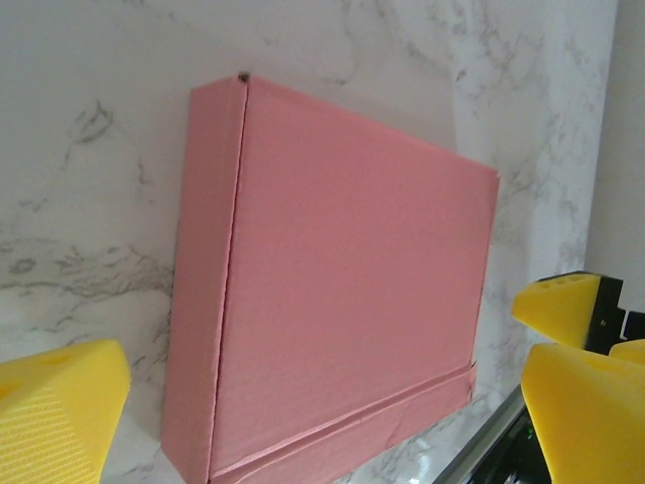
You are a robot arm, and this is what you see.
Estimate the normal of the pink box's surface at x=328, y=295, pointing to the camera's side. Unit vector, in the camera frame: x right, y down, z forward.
[0.70, 0.15, -0.70]

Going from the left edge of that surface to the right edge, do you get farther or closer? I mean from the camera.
Farther.

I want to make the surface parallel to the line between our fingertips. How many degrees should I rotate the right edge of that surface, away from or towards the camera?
Turn it towards the camera by 45 degrees.

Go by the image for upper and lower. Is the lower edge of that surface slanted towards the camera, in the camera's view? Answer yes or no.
No.

